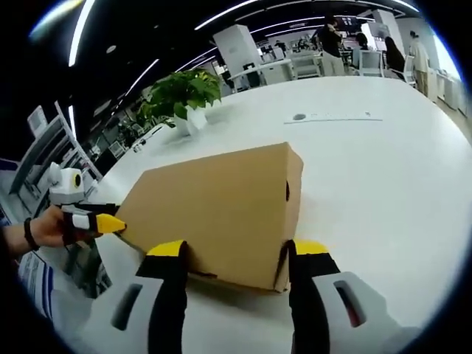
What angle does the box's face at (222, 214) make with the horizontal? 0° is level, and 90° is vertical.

3 degrees.

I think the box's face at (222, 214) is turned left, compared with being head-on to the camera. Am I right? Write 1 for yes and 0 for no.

1

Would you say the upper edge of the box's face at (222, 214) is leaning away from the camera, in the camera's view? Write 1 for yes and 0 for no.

1

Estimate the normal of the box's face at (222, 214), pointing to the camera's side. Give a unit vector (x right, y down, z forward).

(-0.38, -0.66, -0.64)

